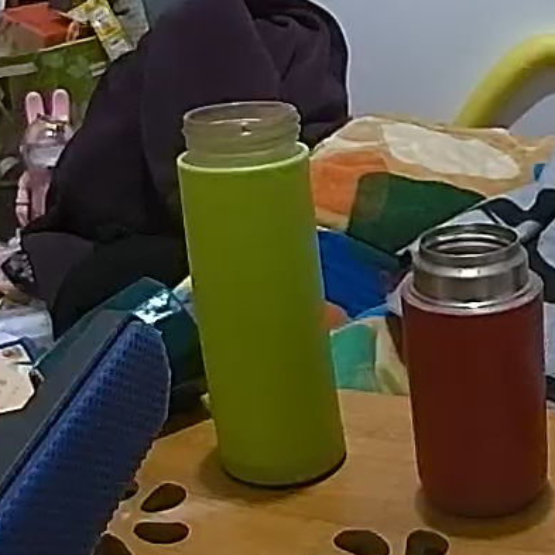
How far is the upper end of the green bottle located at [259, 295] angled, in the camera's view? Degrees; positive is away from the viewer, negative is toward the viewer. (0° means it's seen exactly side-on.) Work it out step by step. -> Ends: upper [241, 102]; lower [287, 485]
Axis, lower to upper (right, down, forward): (-0.09, -0.94, -0.34)
Result: -22
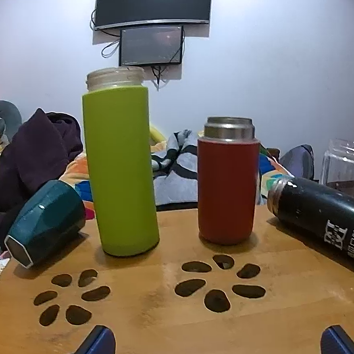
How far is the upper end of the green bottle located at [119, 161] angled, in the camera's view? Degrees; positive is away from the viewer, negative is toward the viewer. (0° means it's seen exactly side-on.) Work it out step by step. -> Ends: upper [116, 67]; lower [131, 255]
Axis, lower to upper (right, down, forward): (-0.03, -0.96, -0.27)
Result: -13
